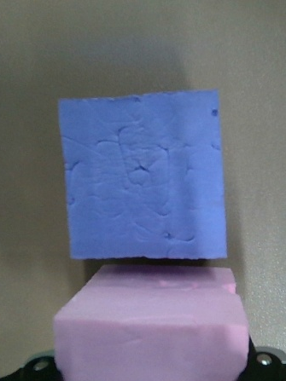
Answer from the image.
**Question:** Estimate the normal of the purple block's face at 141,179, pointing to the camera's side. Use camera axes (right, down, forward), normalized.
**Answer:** (-0.12, 0.01, -0.99)

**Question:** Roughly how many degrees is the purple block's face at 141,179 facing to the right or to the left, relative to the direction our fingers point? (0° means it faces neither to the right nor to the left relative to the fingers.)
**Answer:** 0°.

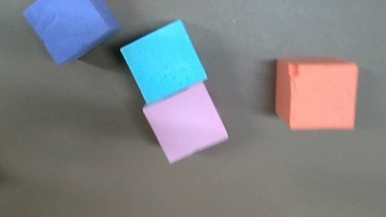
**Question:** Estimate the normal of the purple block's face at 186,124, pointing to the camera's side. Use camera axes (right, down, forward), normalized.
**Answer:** (-0.05, 0.22, -0.97)

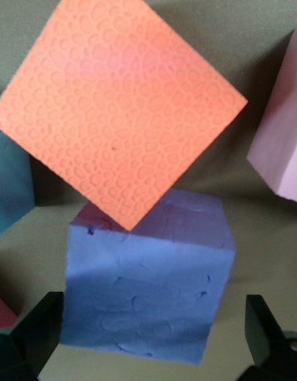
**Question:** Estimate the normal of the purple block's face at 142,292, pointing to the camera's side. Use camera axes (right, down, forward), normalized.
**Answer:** (-0.11, 0.33, -0.94)

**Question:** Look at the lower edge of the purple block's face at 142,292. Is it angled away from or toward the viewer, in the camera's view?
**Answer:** Away.

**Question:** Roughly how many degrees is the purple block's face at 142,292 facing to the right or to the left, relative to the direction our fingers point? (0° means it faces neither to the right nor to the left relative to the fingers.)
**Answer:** 2° left.

